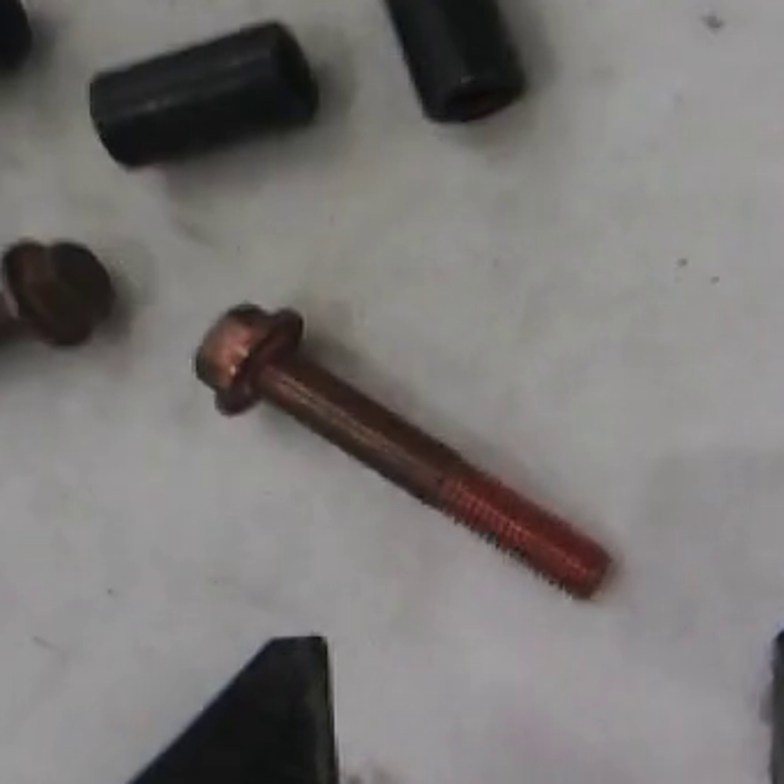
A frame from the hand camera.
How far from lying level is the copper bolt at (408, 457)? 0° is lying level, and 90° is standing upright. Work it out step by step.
Ends: right (601, 582); left (210, 329)
Axis, left to right (right, down, forward): [0.82, 0.53, -0.23]
Up: [-0.30, -0.02, -0.95]
Result: 2 degrees
